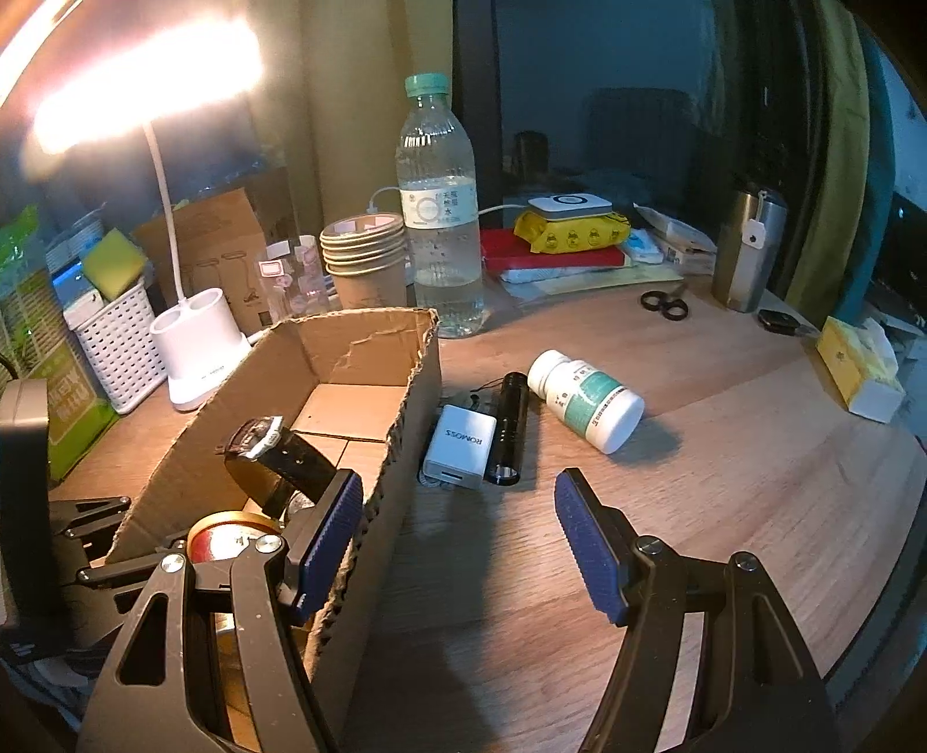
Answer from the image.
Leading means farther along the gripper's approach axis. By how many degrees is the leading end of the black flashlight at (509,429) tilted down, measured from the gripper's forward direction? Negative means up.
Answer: -27
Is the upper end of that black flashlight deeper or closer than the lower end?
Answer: deeper
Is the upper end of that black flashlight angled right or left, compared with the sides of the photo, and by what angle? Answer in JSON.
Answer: {"direction": "right", "degrees": 7}
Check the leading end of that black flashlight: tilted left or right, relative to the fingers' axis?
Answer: right
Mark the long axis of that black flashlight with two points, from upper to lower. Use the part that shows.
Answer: (515,372) and (501,486)
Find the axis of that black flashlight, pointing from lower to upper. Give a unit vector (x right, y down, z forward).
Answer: (0.18, -0.65, 0.74)
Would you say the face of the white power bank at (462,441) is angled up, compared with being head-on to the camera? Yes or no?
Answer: yes
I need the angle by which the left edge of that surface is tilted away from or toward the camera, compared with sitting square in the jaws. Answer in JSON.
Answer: {"direction": "toward", "degrees": 6}
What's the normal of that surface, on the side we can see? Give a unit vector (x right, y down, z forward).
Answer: (0.12, -0.62, -0.77)
